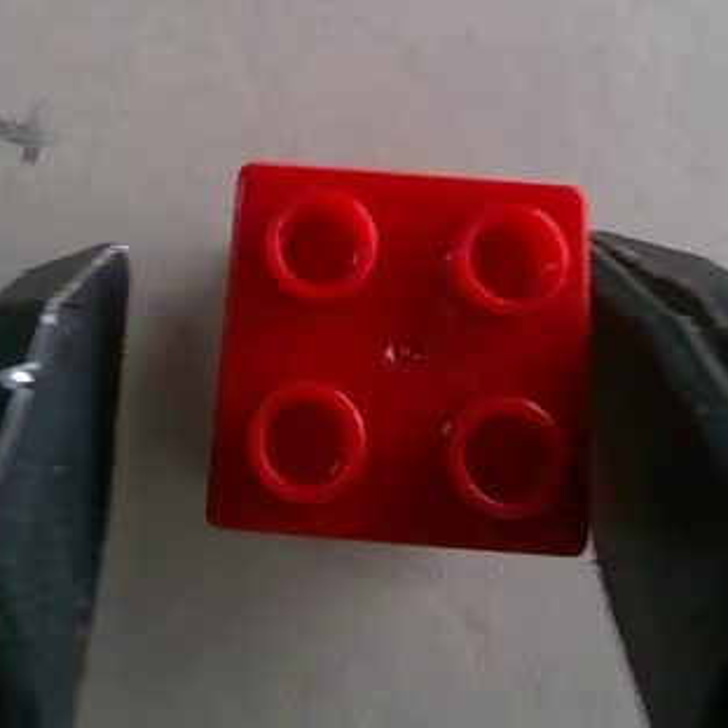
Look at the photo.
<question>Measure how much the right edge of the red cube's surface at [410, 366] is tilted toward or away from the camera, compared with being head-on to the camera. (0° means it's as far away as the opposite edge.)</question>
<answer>Away by 7°</answer>
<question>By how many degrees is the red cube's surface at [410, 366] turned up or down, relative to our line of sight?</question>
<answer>Down by 1°</answer>
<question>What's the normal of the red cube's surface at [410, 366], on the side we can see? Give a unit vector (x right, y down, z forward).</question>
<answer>(0.07, 0.02, -1.00)</answer>
